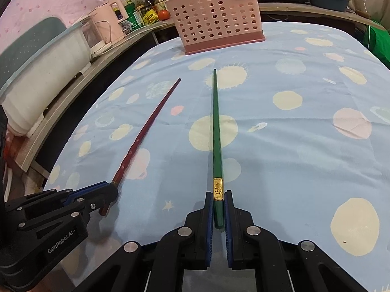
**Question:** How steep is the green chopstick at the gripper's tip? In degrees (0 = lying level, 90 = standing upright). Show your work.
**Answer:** Ends: upper (214, 68); lower (220, 229)
Axis, lower to upper (right, down, forward): x=0.05, y=-0.76, z=0.65
Up: x=-0.34, y=-0.60, z=-0.72
Result: 2°

